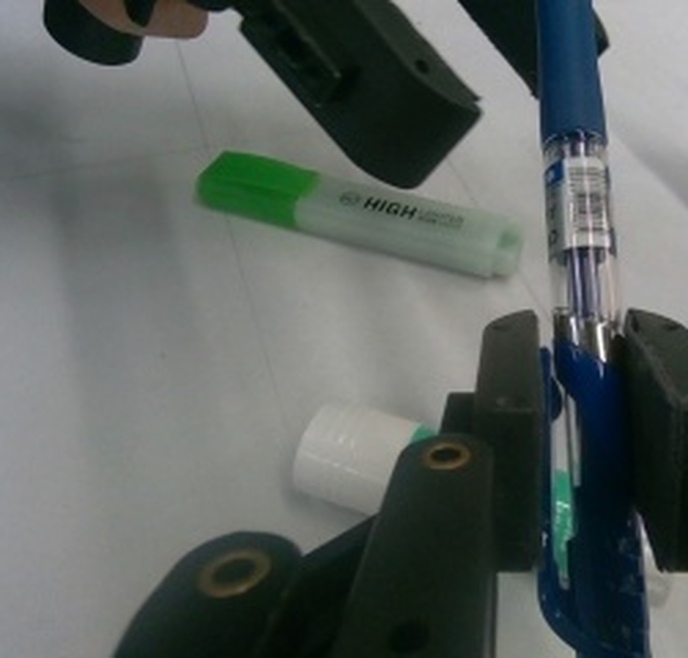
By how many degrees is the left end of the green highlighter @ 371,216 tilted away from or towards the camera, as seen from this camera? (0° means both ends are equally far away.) away by 22°
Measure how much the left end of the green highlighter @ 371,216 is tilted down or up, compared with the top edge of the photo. up by 14°
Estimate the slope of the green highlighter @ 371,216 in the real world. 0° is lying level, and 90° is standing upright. 1°
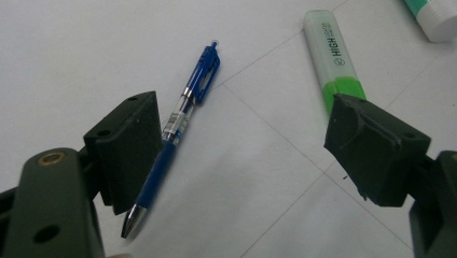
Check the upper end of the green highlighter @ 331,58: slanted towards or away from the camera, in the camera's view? away
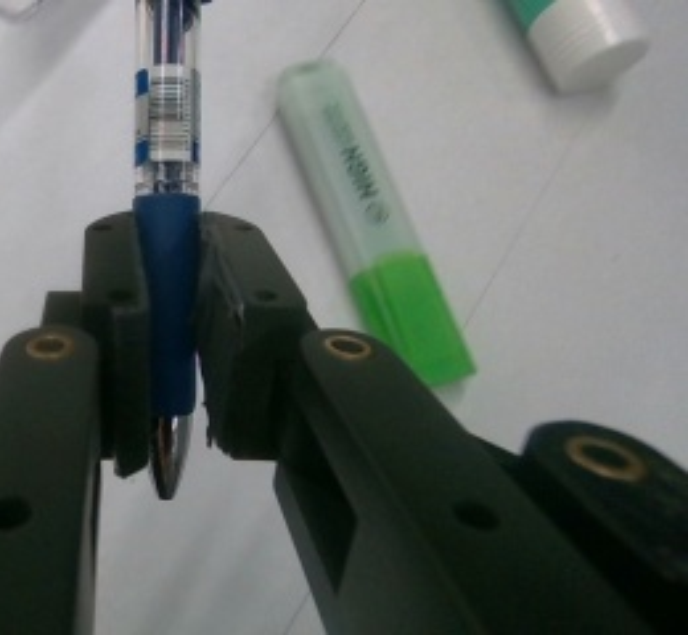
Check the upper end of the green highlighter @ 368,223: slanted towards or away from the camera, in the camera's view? away
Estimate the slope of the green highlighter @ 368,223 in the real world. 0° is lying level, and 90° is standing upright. 0°
